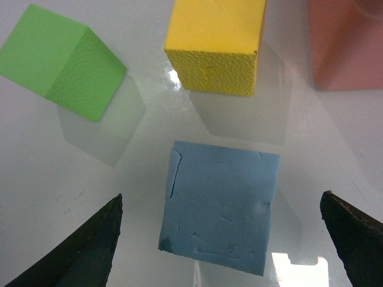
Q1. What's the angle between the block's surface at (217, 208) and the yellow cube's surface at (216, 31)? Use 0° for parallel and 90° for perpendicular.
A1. 3 degrees

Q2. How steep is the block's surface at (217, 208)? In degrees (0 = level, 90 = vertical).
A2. 3 degrees

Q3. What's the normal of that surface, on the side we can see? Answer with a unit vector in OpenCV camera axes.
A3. x=-0.19, y=-0.26, z=-0.95

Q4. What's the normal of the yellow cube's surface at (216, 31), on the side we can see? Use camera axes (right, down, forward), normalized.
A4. x=-0.20, y=-0.21, z=-0.96

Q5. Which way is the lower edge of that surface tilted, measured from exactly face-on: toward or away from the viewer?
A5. toward

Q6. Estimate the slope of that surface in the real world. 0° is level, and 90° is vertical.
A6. 0 degrees

